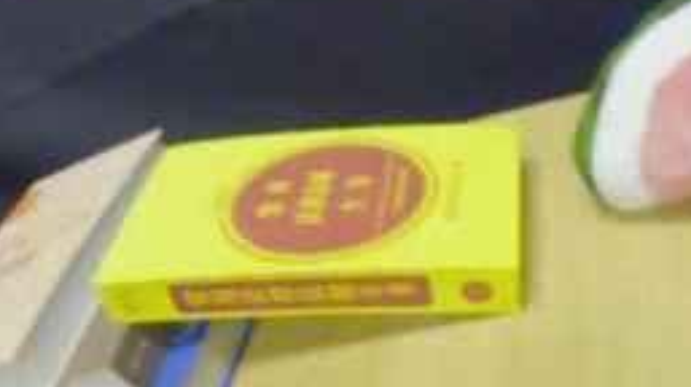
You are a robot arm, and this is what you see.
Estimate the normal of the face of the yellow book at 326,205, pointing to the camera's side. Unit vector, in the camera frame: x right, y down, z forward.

x=-0.16, y=-0.80, z=-0.57

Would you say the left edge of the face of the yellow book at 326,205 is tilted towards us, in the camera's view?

No.

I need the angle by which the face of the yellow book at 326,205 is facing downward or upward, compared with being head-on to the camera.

54° upward.

